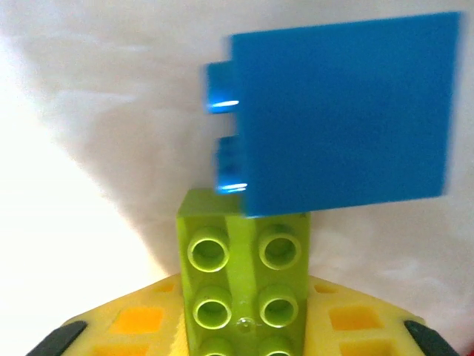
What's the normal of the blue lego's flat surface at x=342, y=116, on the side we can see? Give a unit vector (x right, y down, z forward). (0.04, 0.23, -0.97)
